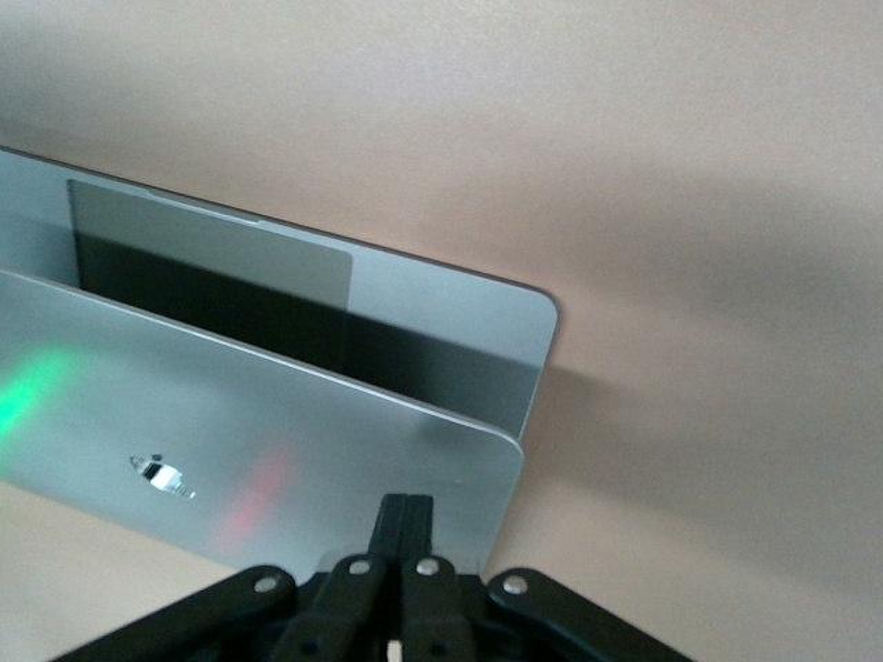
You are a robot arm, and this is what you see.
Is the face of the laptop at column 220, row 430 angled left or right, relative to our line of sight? left
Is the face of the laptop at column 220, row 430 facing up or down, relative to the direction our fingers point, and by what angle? down by 20°
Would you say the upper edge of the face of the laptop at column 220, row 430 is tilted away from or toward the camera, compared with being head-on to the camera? toward the camera
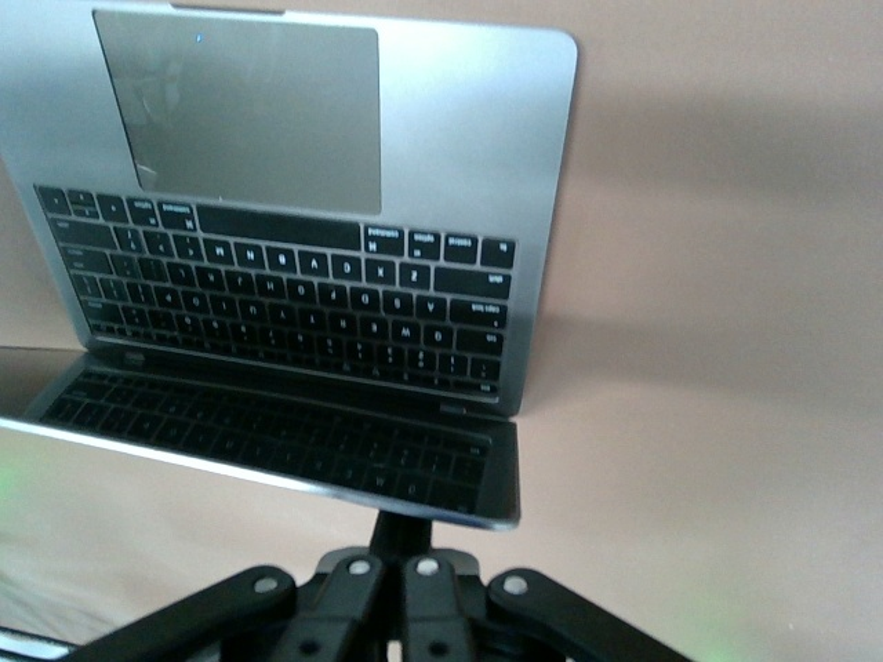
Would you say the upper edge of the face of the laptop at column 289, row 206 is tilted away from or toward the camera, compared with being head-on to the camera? toward the camera
